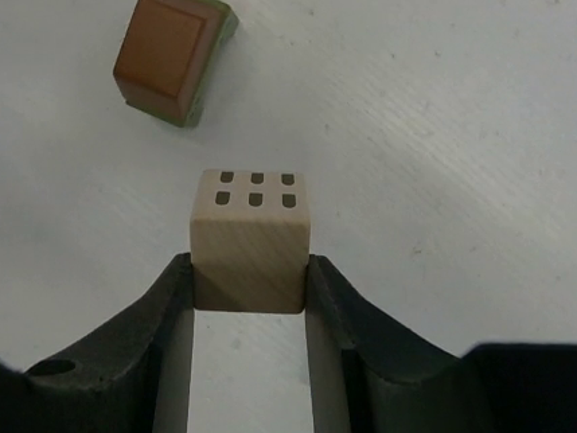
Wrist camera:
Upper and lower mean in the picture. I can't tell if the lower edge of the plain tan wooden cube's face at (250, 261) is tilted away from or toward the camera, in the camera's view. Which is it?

Away

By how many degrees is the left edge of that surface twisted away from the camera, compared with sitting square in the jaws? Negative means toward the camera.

1

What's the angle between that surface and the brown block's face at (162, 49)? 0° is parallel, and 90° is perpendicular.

17 degrees

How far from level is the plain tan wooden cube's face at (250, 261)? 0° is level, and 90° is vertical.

19 degrees

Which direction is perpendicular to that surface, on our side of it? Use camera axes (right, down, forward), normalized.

[0.04, 0.43, -0.90]

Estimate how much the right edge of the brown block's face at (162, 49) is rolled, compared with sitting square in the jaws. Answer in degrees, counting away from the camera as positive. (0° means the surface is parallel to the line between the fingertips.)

-5

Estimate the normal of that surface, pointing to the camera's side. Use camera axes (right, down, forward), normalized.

[-0.04, 0.16, -0.99]

